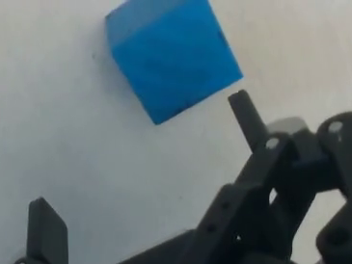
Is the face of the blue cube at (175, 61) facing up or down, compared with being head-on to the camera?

Down

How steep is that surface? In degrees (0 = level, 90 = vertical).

4°

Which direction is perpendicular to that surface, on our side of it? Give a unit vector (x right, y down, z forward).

[0.09, 0.47, -0.88]

